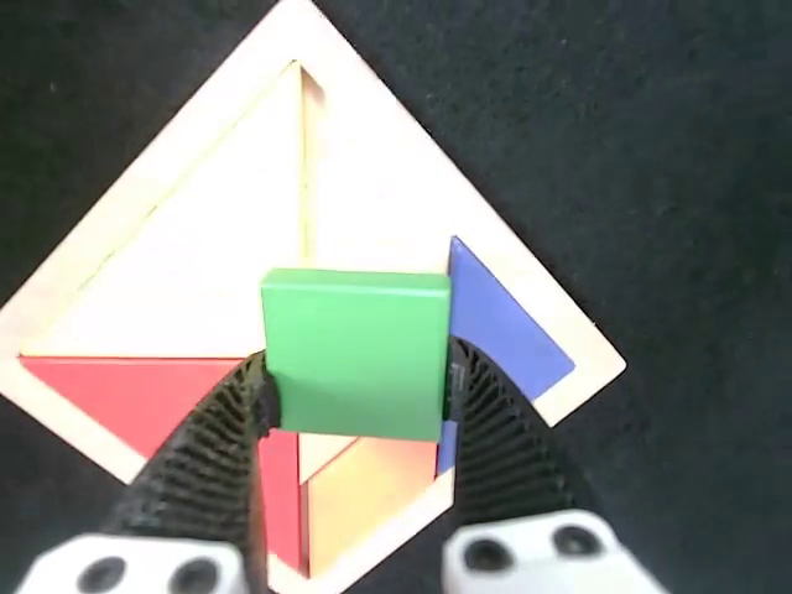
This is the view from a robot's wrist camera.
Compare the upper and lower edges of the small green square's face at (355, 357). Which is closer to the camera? Upper.
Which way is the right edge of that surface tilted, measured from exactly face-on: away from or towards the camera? Towards.
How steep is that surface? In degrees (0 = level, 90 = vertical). 9°.
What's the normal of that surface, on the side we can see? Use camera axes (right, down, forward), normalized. x=-0.08, y=0.35, z=-0.93
